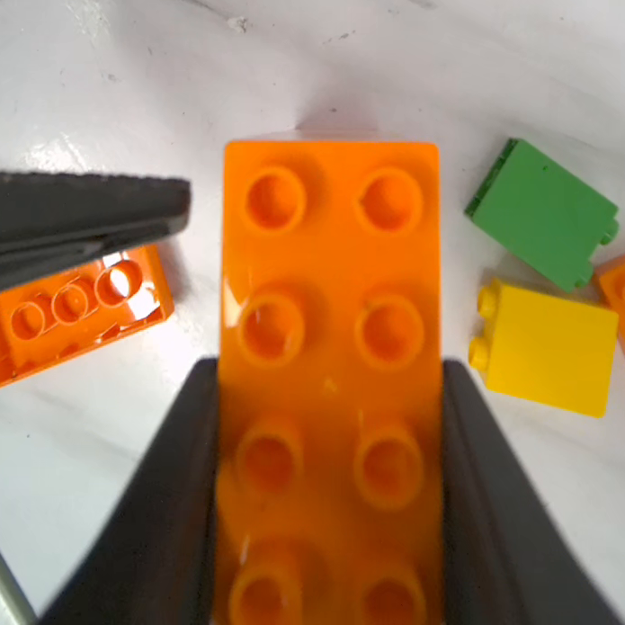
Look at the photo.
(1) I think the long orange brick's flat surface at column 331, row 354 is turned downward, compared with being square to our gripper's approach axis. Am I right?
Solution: No
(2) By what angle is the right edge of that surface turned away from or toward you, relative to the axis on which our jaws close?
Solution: 0 degrees
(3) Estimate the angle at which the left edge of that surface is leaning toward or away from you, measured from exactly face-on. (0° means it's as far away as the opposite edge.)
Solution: 0 degrees
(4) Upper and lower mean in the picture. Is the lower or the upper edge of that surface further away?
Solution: The lower edge
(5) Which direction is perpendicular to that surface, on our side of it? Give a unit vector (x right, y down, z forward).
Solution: [-0.02, 0.23, -0.97]
